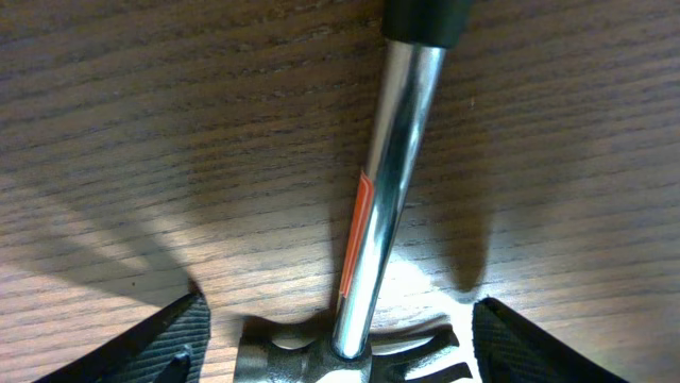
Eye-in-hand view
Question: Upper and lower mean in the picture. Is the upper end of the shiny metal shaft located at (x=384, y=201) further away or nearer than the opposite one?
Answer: nearer

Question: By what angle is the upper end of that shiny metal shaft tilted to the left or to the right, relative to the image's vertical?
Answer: to the right by 13°

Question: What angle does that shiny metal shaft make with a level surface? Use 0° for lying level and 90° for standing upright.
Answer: 1°

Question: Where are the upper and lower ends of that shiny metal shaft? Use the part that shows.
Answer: (x=419, y=44) and (x=348, y=358)

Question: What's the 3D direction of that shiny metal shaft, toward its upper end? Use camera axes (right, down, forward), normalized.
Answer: [0.12, -0.85, -0.52]

